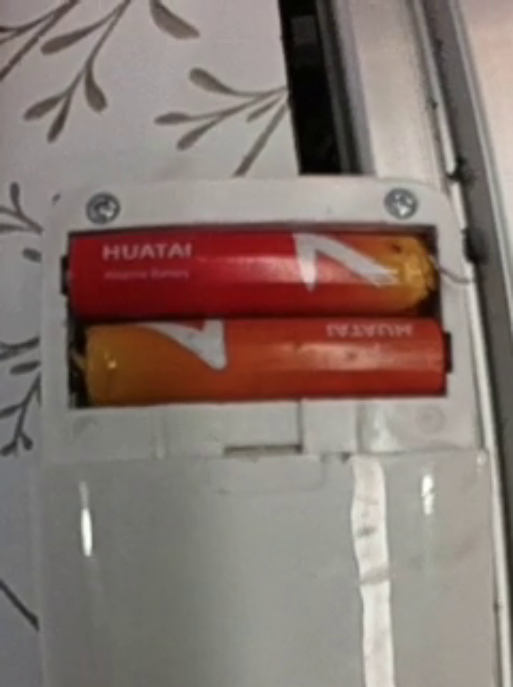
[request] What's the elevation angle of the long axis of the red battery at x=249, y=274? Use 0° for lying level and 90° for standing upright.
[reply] 7 degrees
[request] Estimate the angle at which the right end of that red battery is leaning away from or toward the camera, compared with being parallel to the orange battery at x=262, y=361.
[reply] 1 degree away from the camera
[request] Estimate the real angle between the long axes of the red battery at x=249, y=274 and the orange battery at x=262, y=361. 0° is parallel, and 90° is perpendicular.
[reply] 2 degrees
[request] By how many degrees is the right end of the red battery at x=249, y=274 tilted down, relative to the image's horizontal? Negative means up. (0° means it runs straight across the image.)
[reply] -1
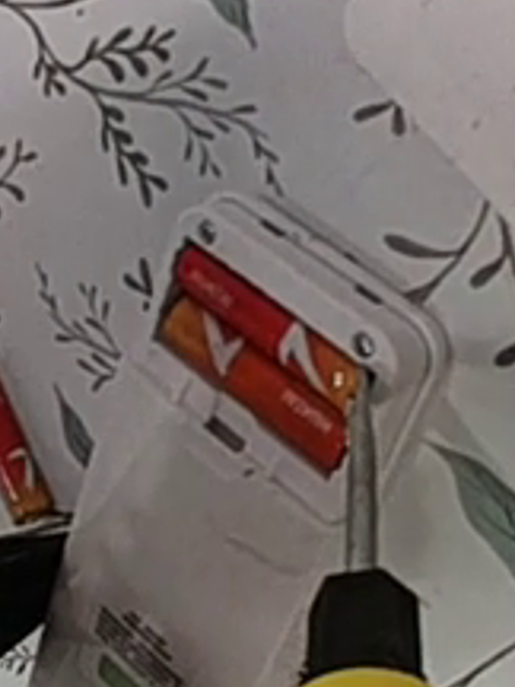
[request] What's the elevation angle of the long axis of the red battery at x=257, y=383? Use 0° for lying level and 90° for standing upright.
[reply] 5 degrees
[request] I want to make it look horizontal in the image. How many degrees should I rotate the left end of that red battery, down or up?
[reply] turn it 38 degrees down
